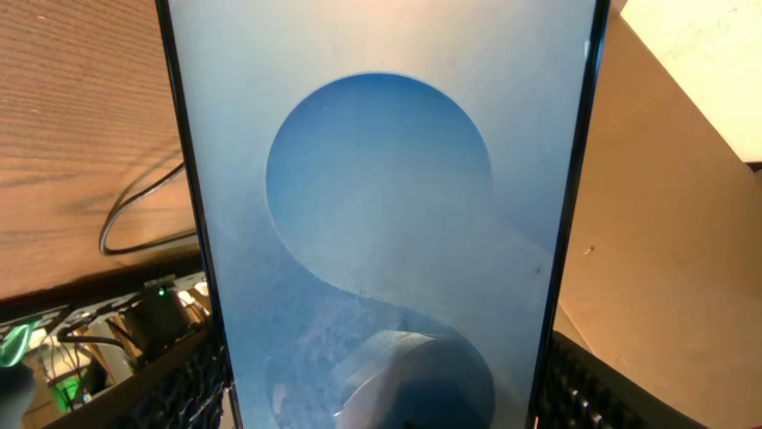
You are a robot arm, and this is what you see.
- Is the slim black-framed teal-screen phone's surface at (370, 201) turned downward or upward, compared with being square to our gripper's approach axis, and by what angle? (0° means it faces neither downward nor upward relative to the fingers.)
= 8° upward
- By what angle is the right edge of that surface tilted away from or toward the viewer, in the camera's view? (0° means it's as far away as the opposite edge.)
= 3° toward the viewer
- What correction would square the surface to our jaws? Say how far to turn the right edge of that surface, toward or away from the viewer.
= Turn it 1° away from the viewer
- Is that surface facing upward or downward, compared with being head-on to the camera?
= Downward
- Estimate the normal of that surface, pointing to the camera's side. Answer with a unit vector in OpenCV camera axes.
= [-0.02, 0.31, -0.95]
